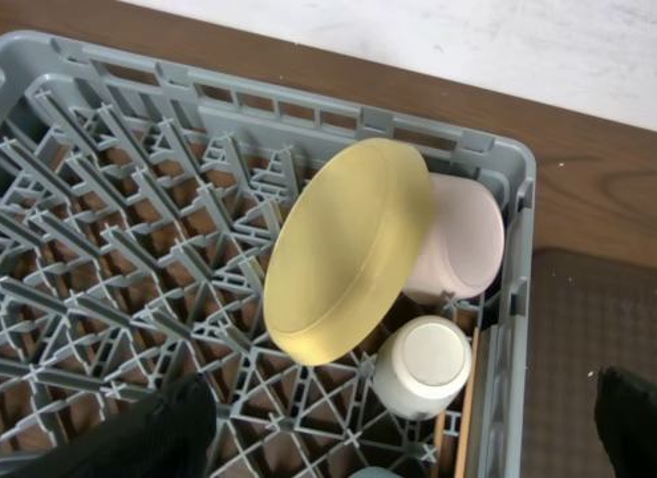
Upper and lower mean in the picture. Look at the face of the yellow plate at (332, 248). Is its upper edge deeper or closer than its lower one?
Deeper.

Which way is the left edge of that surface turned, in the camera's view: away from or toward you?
Away.

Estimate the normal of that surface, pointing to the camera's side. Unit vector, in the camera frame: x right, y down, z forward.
[-0.80, -0.41, -0.44]

